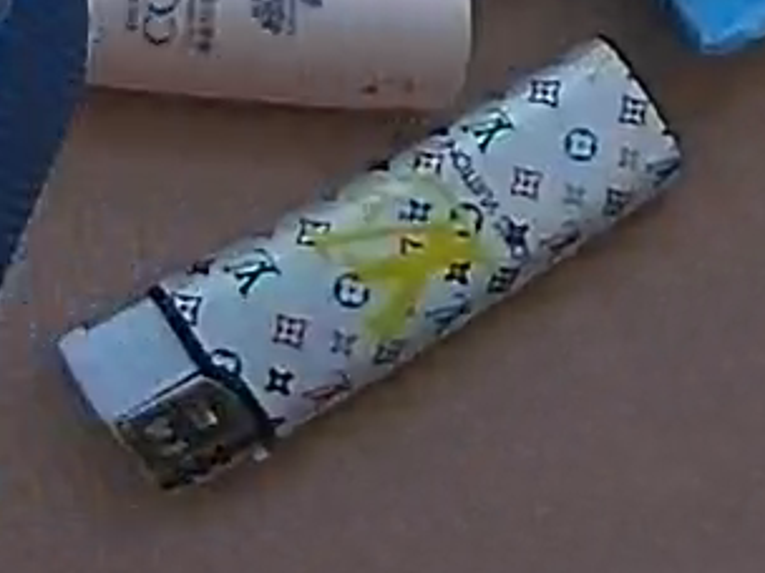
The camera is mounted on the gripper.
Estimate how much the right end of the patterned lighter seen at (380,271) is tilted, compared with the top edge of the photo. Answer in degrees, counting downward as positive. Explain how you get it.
Ends: right (647,92); left (105,434)
Result: -32

